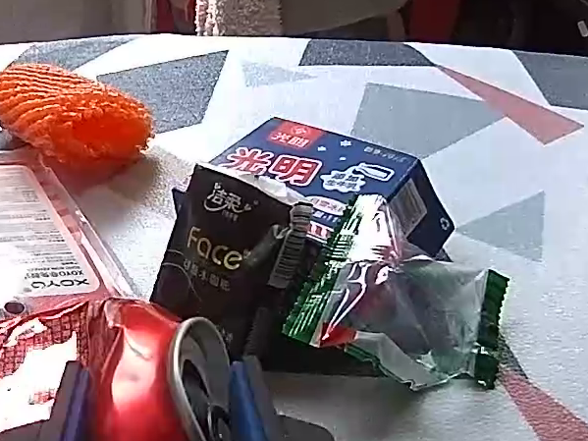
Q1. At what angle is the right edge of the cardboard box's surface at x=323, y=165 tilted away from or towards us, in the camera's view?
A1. 1 degree towards us

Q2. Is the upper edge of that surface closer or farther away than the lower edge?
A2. farther away

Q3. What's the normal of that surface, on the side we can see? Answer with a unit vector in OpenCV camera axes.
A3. (-0.03, -0.80, -0.60)

